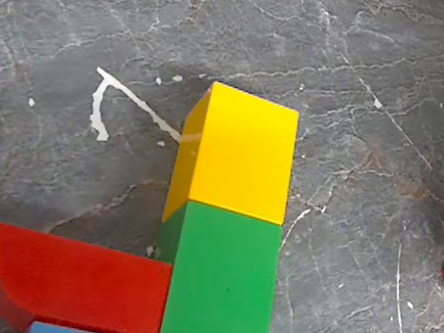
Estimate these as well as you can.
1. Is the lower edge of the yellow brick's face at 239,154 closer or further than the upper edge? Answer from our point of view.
Closer
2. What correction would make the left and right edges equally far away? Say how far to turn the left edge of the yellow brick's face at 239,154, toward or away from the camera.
Turn it away from the camera by 21 degrees
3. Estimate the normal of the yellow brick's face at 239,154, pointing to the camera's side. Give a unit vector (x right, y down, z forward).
[0.32, -0.28, -0.90]
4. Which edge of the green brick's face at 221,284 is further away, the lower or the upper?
Upper
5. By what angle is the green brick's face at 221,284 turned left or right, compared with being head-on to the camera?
Right by 19 degrees
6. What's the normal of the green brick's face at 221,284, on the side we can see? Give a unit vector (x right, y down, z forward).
[0.33, -0.31, -0.89]
